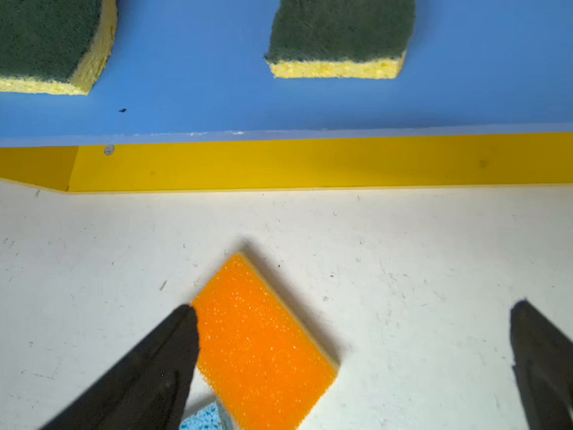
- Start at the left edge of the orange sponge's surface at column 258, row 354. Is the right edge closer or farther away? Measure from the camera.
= Closer
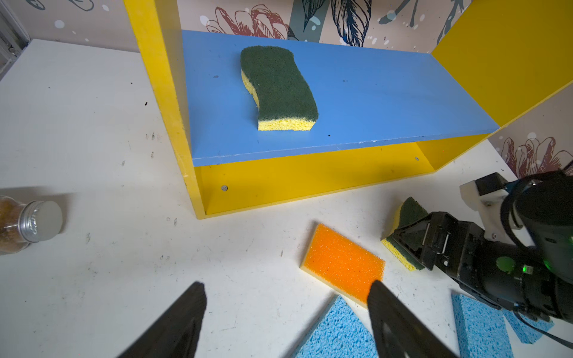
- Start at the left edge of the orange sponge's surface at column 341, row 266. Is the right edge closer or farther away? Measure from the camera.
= Farther away
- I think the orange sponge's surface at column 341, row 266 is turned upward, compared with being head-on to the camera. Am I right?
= Yes
